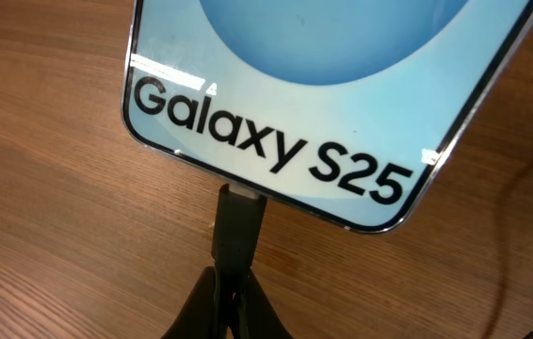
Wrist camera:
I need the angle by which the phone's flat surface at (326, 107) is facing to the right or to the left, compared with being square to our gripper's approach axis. 16 degrees left
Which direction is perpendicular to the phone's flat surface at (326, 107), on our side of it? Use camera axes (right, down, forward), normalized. [-0.17, 0.28, -0.94]
